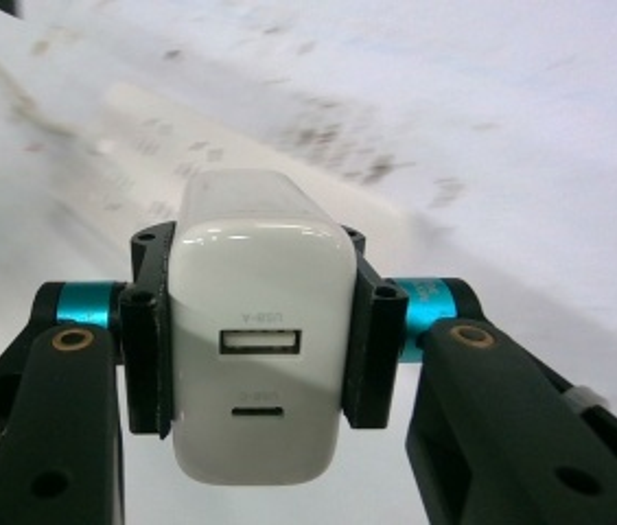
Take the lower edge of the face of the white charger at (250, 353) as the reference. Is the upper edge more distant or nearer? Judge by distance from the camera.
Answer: nearer
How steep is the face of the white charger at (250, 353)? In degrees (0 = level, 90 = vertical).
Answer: 48°
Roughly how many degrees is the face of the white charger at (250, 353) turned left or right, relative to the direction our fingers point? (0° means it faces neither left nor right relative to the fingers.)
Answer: 0°
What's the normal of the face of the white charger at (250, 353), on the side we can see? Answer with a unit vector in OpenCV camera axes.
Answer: x=0.22, y=0.31, z=-0.93
